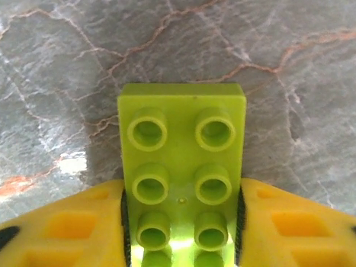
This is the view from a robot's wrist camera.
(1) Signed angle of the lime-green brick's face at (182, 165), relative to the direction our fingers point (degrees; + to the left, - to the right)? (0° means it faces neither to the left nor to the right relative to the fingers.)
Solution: -1
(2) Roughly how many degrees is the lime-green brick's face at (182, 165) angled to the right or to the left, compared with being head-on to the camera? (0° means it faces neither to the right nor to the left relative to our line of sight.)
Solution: 0°
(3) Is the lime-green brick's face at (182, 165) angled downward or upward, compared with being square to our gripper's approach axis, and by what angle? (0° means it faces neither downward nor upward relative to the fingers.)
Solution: Up by 7°
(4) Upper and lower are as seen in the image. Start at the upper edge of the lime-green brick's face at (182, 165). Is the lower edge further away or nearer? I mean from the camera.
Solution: Further away
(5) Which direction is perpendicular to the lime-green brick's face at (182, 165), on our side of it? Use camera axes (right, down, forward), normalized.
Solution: x=-0.01, y=0.48, z=-0.87
